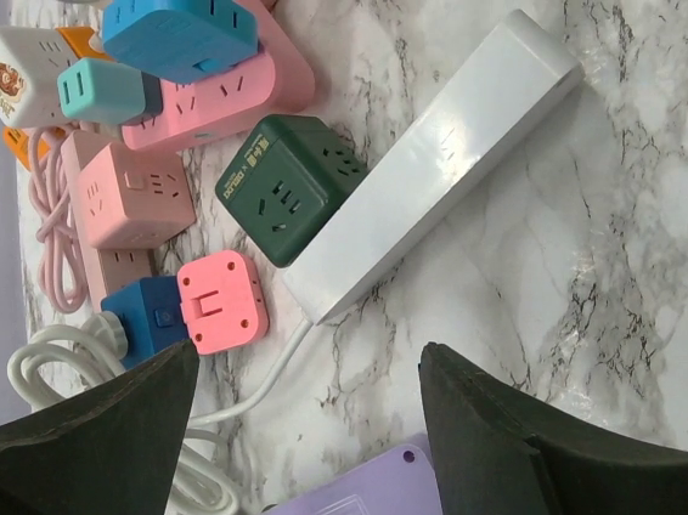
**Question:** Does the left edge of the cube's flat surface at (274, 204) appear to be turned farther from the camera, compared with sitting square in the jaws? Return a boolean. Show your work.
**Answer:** Normal (right, down, forward): (-0.42, 0.19, -0.89)
Line between the fingertips: (1.00, 0.00, 0.02)
Result: true

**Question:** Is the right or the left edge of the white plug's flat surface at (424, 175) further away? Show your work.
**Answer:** Normal (right, down, forward): (-0.46, 0.17, -0.87)
Result: left

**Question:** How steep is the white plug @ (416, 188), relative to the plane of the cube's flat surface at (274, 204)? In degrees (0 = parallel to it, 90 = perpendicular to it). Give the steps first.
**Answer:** Ends: upper (555, 38); lower (301, 312)
Axis, lower to upper (right, down, forward): (0.60, -0.66, -0.45)
Other normal: (-0.42, 0.19, -0.89)
Result: 1°

